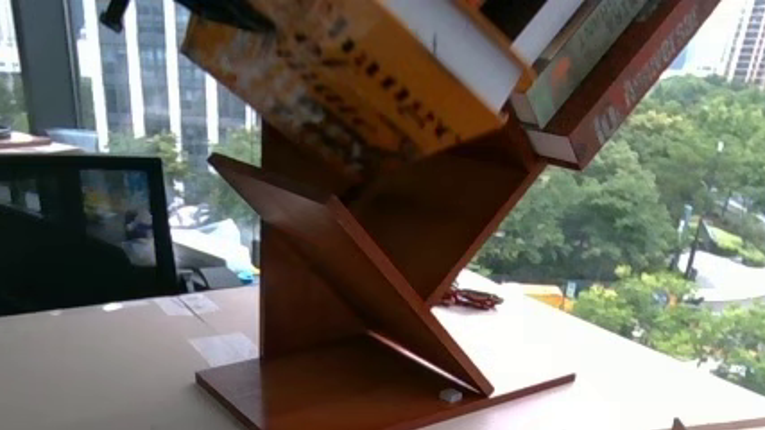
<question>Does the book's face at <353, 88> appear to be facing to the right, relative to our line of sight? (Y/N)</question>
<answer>N</answer>
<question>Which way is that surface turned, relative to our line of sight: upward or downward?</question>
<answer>Downward</answer>
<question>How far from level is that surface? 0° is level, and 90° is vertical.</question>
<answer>36°</answer>
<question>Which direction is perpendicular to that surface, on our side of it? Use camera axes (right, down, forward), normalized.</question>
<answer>[-0.41, 0.85, -0.32]</answer>
